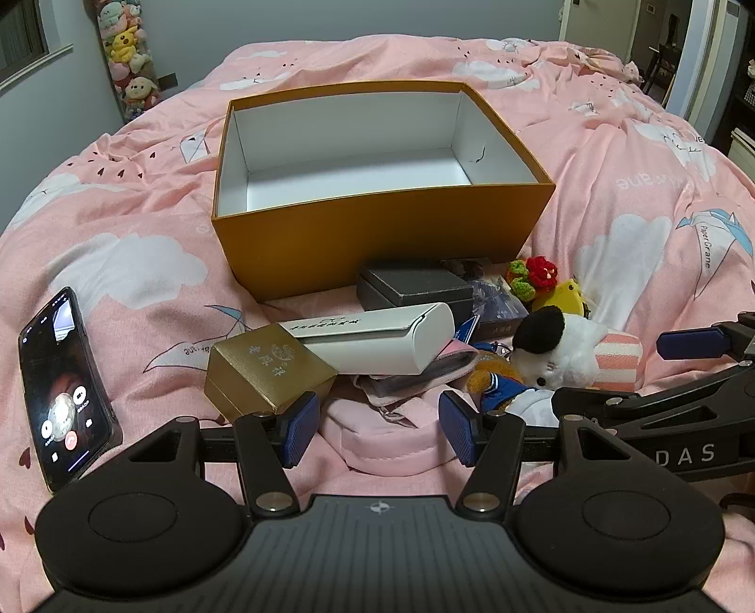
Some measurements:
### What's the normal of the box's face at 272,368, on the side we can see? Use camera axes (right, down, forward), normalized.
x=0.38, y=-0.78, z=-0.50

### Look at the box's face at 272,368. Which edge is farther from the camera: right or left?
The right edge

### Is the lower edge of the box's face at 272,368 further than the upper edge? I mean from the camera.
No

